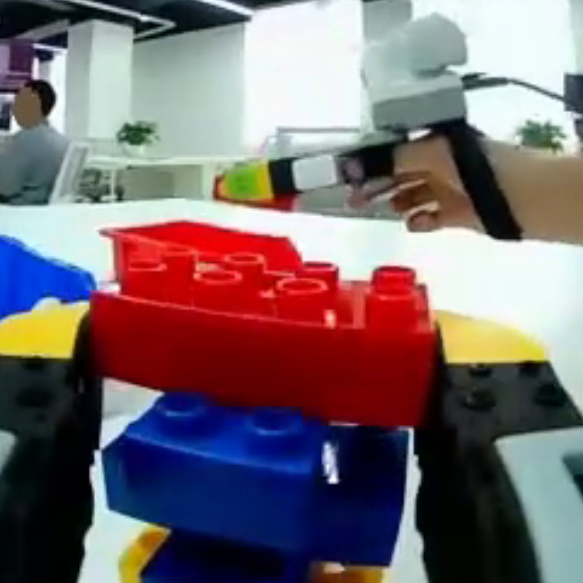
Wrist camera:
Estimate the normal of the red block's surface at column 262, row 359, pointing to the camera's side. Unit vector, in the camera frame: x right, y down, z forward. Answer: [-0.14, 0.27, -0.95]
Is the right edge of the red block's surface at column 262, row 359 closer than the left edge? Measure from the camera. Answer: Yes
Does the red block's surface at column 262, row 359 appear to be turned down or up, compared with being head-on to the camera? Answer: Down
